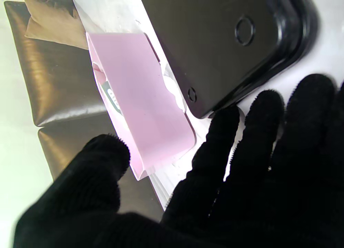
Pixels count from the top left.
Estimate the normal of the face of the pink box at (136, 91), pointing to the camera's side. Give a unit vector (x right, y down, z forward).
[0.27, -0.41, -0.87]
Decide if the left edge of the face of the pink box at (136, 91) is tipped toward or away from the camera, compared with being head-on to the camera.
toward
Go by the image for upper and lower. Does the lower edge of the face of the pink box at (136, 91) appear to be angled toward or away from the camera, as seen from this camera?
toward
